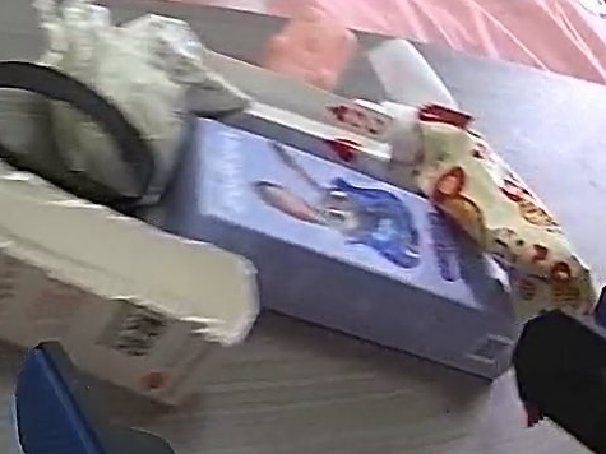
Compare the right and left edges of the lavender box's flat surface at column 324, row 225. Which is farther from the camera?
The right edge
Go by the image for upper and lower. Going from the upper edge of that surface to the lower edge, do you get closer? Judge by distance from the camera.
Yes
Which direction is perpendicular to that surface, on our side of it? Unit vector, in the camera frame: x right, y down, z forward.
x=0.49, y=-0.61, z=-0.62
